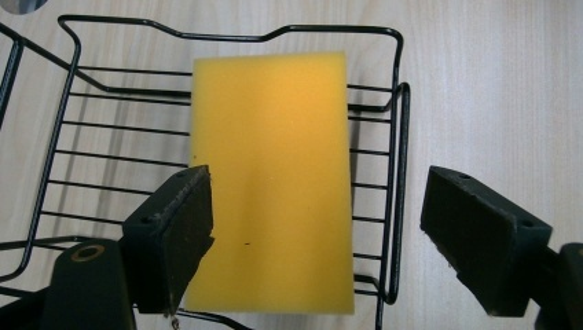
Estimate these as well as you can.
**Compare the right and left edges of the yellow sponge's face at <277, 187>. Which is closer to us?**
right

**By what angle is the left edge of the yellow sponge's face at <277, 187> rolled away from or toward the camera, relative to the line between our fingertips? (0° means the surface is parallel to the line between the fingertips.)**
6° away

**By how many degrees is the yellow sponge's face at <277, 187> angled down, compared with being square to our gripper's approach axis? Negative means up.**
-25

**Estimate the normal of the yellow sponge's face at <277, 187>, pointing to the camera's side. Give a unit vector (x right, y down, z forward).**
[-0.10, -0.13, -0.99]

